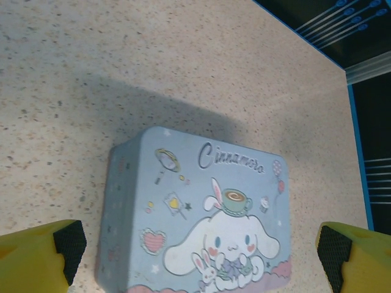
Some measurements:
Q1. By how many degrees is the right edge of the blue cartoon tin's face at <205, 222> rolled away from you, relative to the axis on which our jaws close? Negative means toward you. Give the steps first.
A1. Normal (right, down, forward): (0.60, -0.15, -0.78)
Line between the fingertips: (1.00, 0.00, -0.02)
Result: 38

